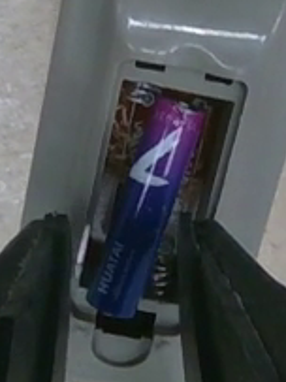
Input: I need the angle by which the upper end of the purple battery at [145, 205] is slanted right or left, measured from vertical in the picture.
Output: right by 18 deg
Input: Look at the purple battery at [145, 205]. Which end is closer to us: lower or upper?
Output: upper
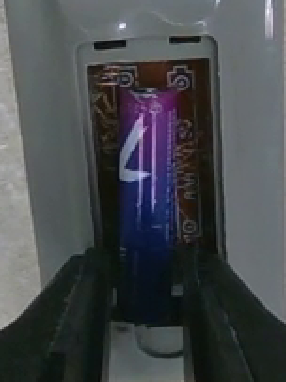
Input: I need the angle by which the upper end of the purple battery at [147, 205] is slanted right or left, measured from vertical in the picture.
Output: right by 2 deg
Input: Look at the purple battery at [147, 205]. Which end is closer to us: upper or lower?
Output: upper
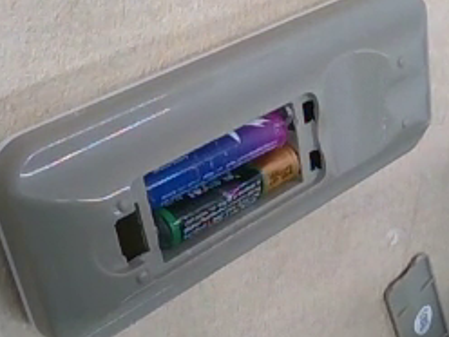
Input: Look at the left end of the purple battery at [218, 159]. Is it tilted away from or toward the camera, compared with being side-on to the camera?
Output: toward
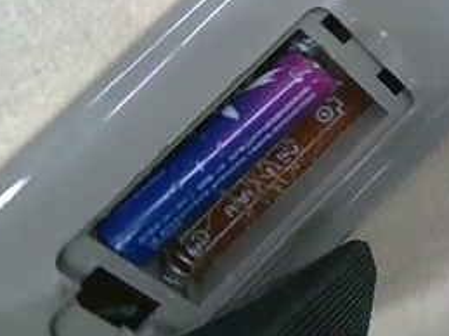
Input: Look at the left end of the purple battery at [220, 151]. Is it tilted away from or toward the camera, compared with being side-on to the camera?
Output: away
